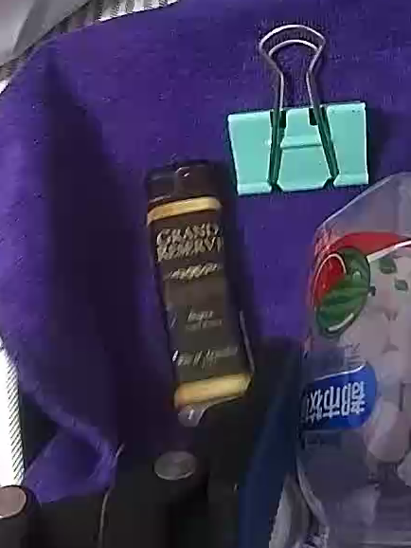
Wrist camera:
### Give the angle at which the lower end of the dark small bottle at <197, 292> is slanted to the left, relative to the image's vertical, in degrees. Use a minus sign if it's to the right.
-11

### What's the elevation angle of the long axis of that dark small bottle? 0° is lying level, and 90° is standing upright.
0 degrees

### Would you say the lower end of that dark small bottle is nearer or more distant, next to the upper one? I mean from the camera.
Nearer

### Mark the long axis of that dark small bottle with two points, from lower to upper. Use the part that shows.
<225, 419> and <176, 163>

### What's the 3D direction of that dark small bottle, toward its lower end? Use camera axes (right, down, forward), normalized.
x=0.17, y=0.88, z=-0.44

